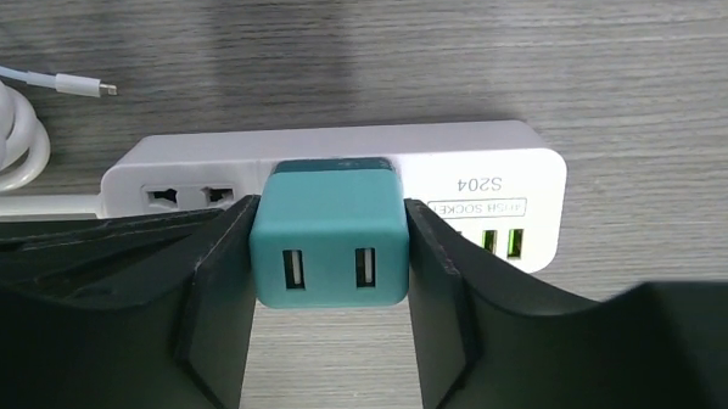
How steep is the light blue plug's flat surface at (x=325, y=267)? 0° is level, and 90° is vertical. 4 deg.
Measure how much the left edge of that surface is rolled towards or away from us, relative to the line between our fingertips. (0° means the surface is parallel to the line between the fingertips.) Away by 4 deg.
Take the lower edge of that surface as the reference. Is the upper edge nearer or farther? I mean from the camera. Nearer.
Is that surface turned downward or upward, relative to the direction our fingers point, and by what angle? Up by 31 deg.
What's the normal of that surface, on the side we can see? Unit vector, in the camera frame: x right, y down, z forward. x=-0.03, y=0.42, z=-0.91
